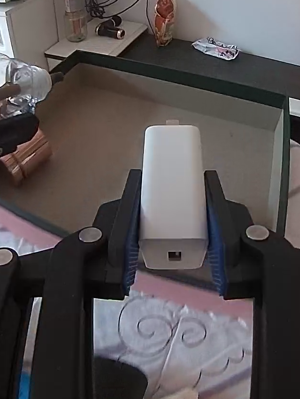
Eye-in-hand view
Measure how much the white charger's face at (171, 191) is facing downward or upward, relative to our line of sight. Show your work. Normal (right, down, forward): x=-0.11, y=-0.49, z=-0.86
Result: Up by 31 deg
